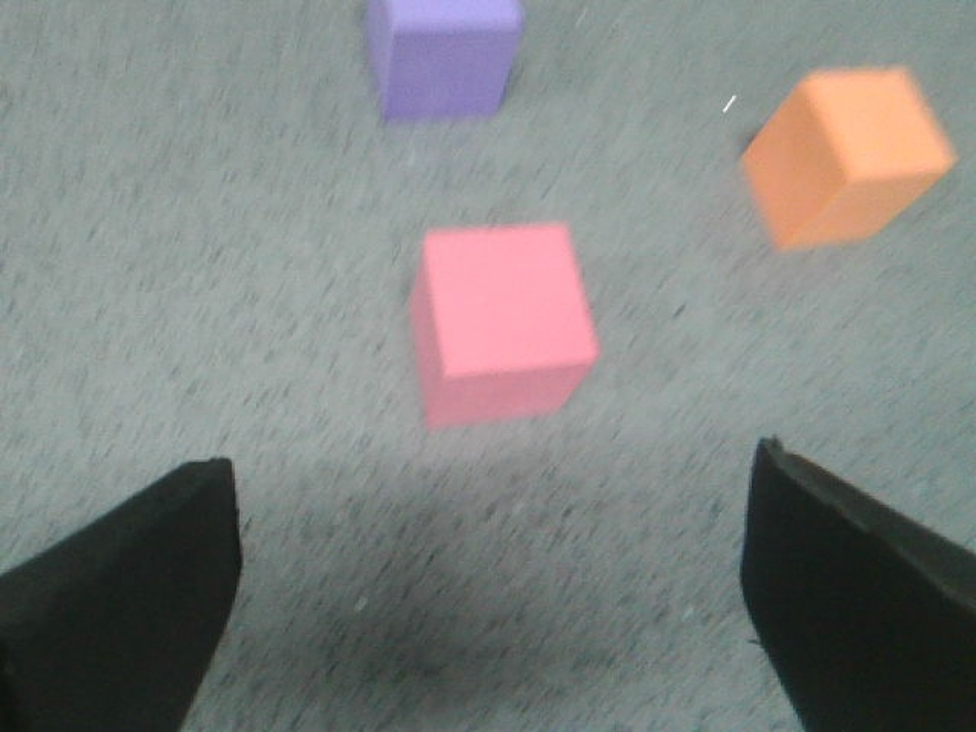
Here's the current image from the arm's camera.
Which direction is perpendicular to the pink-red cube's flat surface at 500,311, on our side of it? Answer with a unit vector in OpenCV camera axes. [0.18, -0.38, -0.91]
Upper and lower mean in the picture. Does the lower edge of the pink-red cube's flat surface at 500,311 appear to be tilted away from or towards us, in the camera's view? towards
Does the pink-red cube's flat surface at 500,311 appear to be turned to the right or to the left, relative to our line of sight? right
